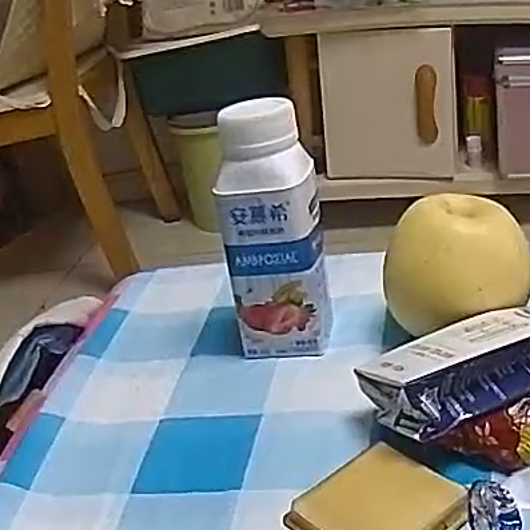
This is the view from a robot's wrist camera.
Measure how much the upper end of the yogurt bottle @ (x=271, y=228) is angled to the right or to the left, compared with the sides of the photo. 7° left
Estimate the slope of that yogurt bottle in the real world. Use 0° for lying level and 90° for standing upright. 84°
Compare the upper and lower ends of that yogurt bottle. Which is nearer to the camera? Upper
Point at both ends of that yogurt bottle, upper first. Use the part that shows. (x=257, y=99) and (x=288, y=358)
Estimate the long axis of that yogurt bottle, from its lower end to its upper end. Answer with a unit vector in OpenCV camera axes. [-0.13, -0.93, -0.35]
